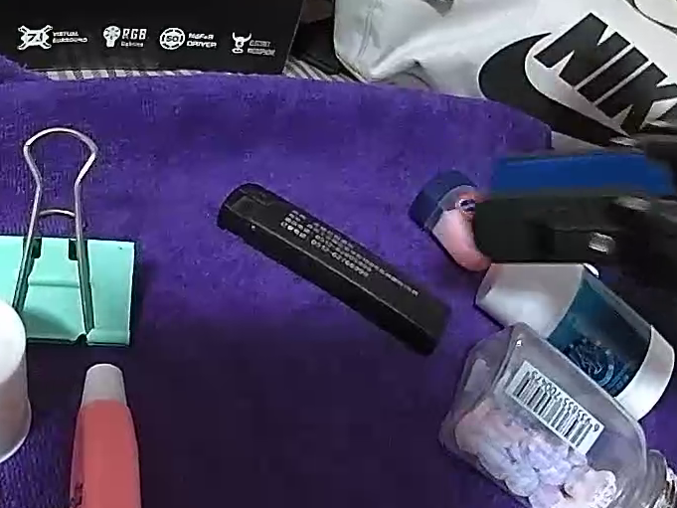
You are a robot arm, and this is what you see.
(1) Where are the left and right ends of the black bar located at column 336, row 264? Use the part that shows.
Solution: column 226, row 196 and column 441, row 338
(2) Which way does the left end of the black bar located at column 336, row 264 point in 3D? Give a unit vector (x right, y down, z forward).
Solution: (-0.84, -0.53, 0.05)
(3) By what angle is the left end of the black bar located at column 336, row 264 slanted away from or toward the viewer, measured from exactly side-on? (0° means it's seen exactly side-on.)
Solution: away by 3°
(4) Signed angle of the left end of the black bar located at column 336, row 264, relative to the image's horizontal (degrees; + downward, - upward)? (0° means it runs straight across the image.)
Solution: -33
